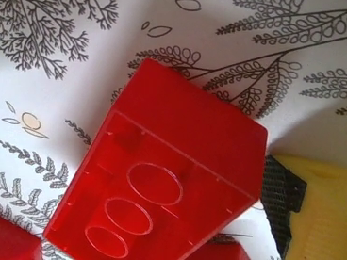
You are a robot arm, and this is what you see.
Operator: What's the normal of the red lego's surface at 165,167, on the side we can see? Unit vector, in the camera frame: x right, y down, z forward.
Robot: (-0.31, 0.63, -0.71)
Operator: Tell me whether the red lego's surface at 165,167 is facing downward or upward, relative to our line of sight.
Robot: down
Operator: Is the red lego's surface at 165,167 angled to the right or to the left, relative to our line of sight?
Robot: left
